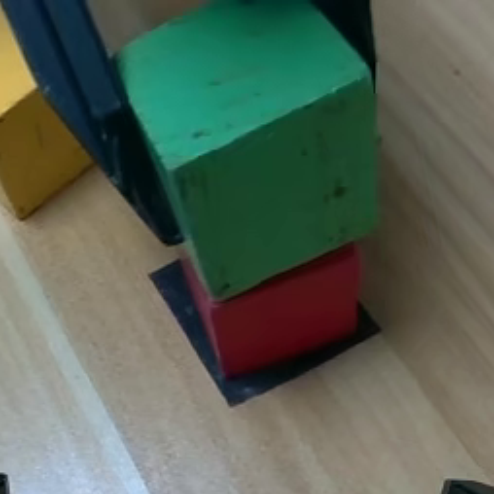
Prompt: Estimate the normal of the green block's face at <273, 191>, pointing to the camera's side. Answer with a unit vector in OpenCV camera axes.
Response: [0.37, 0.63, -0.68]

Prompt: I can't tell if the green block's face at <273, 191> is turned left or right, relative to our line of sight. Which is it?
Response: right

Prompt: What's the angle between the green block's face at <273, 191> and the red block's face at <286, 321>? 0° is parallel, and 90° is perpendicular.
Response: 6°

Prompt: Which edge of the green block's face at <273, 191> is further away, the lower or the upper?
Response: the lower edge

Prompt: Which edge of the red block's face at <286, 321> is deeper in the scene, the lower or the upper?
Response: the lower edge

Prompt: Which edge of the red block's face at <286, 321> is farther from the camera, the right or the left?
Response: the right edge

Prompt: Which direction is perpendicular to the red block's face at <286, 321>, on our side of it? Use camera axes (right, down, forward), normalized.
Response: [0.32, 0.71, -0.63]

